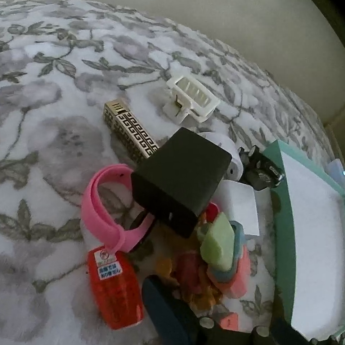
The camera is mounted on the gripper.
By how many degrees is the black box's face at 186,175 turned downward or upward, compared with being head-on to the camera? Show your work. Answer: Normal (right, down, forward): x=0.28, y=-0.62, z=-0.73
Result: up by 40°
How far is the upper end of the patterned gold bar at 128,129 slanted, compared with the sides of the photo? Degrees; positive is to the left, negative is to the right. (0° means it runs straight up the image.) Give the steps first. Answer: Ends: upper 106,102; lower 148,157
Result: 37
